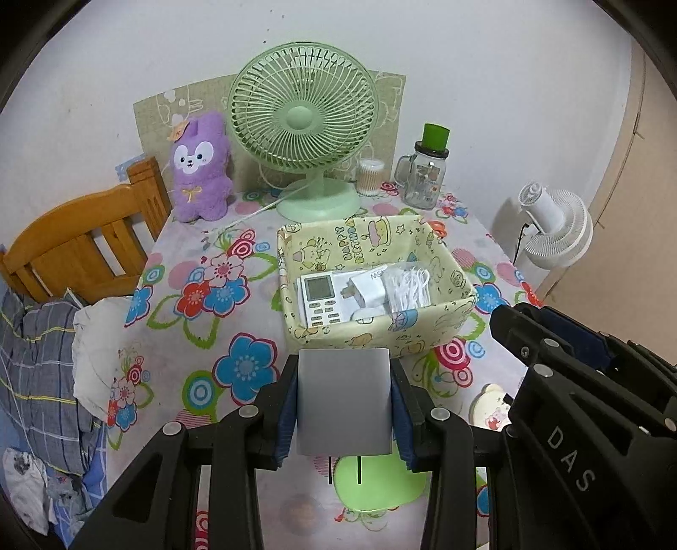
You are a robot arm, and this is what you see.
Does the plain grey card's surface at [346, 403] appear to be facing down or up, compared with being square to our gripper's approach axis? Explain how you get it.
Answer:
Normal (right, down, forward): x=-0.03, y=-0.48, z=-0.88
Fingers: x=0.00, y=-0.19, z=0.98
Result: Up
